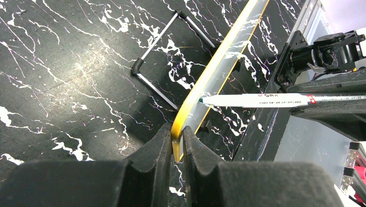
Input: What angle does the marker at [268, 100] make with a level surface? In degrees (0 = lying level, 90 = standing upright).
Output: 31°
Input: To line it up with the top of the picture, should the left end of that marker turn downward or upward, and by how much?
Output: Turn it 1° upward
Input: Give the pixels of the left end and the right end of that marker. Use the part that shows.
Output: [198, 102] and [365, 97]
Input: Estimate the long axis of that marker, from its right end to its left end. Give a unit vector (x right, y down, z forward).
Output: x=-1.00, y=0.02, z=-0.01
